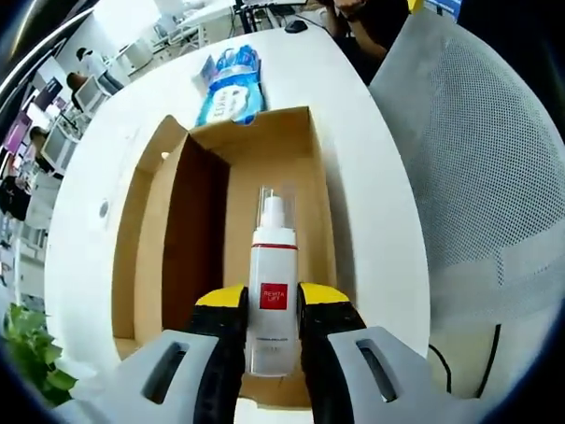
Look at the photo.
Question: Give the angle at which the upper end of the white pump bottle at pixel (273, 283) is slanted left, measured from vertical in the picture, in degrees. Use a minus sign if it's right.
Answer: -3

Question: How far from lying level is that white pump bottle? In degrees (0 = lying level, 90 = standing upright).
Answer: 8°

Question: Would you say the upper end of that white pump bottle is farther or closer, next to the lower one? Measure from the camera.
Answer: farther

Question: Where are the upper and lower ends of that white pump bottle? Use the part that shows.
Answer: (277, 187) and (268, 376)

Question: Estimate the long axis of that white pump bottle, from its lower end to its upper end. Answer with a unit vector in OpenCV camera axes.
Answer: x=0.02, y=-0.89, z=0.46

